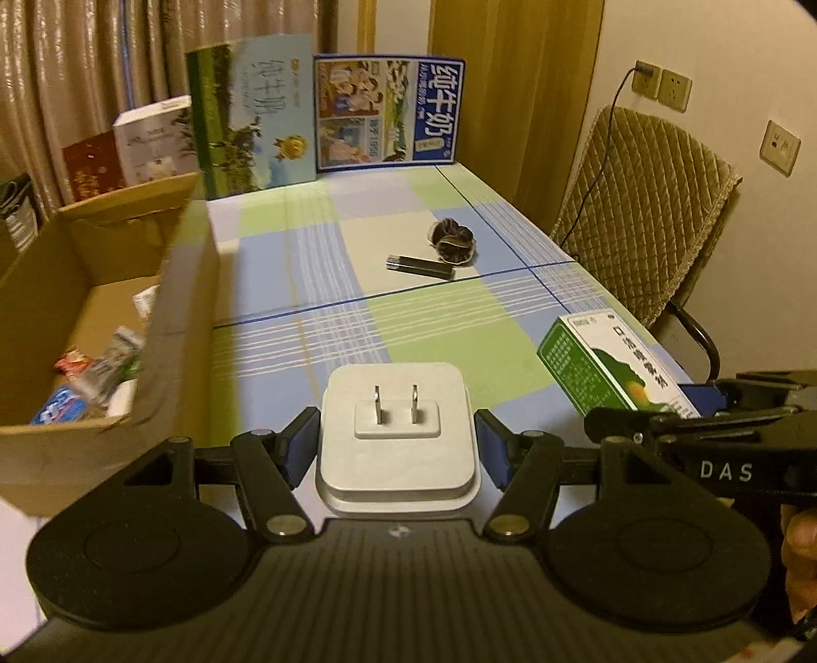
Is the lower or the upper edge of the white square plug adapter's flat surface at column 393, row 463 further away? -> Upper.
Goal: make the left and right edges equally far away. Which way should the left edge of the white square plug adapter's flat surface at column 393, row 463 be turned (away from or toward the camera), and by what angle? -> Turn it 2 deg toward the camera.
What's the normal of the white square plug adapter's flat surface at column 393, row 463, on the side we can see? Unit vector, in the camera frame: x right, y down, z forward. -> [-0.01, -0.69, -0.72]
